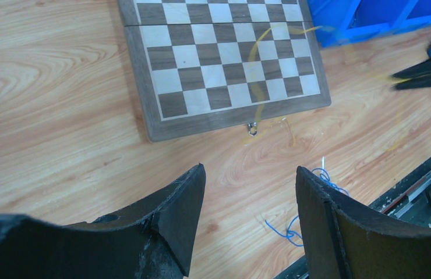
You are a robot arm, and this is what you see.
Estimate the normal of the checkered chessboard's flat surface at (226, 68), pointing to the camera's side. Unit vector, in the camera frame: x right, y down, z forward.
x=0.27, y=-0.09, z=-0.96
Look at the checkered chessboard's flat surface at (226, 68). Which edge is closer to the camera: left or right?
left
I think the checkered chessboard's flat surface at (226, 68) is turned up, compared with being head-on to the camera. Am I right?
yes
